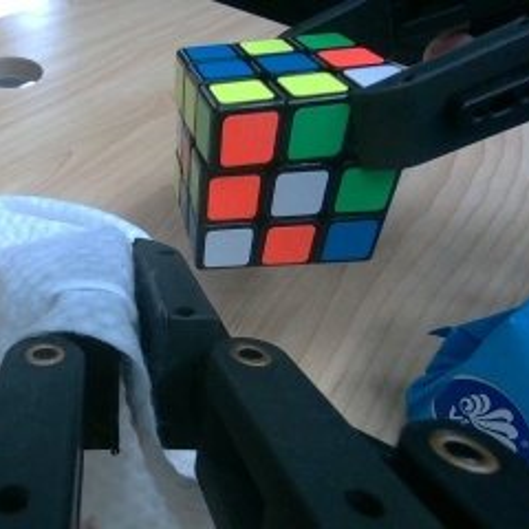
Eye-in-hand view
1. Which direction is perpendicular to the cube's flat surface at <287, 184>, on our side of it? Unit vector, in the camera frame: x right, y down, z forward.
x=0.25, y=0.64, z=-0.73
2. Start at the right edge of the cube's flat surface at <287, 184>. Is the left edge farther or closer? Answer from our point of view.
closer
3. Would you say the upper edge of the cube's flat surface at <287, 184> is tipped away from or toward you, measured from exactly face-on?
toward
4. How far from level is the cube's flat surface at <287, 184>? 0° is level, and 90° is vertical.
82 degrees
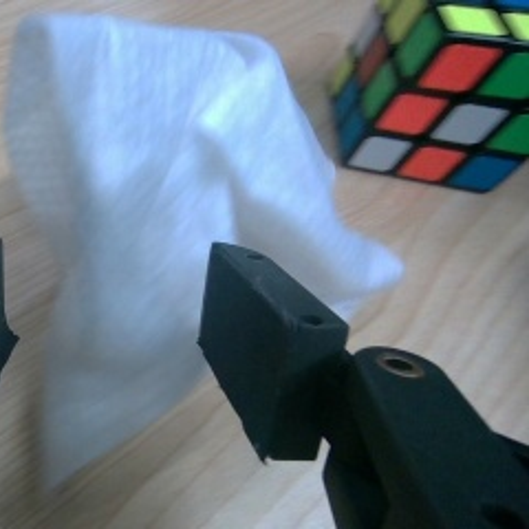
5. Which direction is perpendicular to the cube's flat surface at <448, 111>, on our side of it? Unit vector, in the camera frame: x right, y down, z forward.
x=0.00, y=0.77, z=-0.64
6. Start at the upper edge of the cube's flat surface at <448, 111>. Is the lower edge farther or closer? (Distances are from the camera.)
farther
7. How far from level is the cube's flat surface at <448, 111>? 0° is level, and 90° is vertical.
86 degrees
